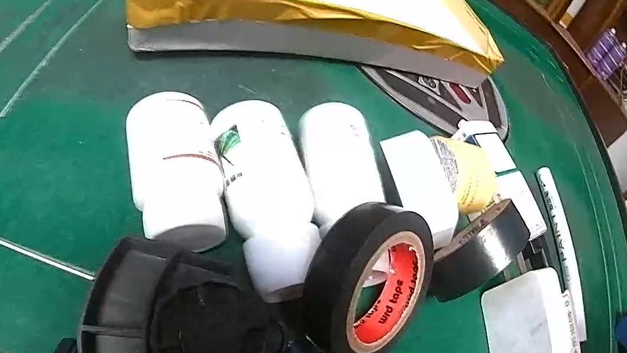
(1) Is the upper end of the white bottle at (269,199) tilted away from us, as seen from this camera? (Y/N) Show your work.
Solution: Ends: upper (243,101); lower (289,299)
Axis, lower to upper (right, down, forward): [-0.25, -0.92, 0.31]
Result: Y
